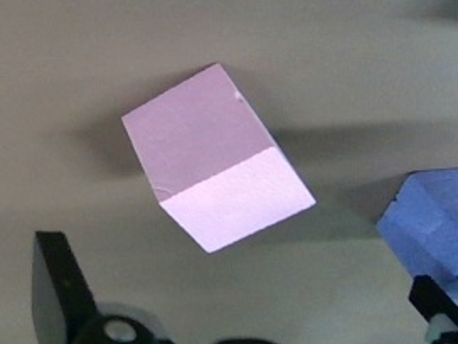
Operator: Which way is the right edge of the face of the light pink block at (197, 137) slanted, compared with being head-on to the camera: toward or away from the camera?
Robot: Toward.
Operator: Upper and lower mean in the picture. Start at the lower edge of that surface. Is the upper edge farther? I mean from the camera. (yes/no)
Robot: Yes.
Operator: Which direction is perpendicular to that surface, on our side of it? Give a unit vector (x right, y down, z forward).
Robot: x=-0.34, y=-0.46, z=-0.82
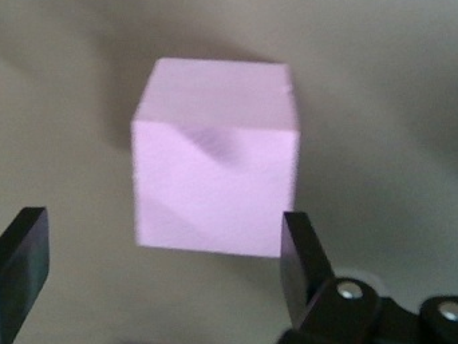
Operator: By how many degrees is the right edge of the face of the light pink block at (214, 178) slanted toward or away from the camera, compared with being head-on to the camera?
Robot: Toward by 4°.
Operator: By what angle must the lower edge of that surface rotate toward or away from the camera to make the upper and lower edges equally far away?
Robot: Turn it toward the camera by 36°.
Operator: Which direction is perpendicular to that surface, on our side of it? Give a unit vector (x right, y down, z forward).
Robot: x=-0.04, y=0.57, z=-0.82
